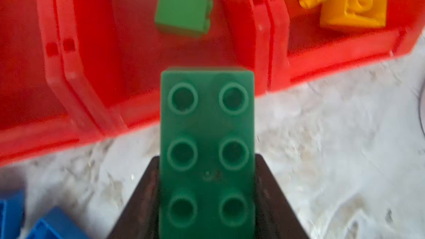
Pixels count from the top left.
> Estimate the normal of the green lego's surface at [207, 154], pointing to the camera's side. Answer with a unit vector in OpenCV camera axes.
(0.05, 0.19, -0.98)
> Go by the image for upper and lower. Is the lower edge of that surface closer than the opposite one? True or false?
False.
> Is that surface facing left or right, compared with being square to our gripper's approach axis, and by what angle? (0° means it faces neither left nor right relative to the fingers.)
Right by 1°.
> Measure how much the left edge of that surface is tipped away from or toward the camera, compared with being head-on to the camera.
Toward by 2°.
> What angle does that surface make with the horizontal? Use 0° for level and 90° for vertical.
4°.
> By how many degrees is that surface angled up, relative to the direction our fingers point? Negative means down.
34
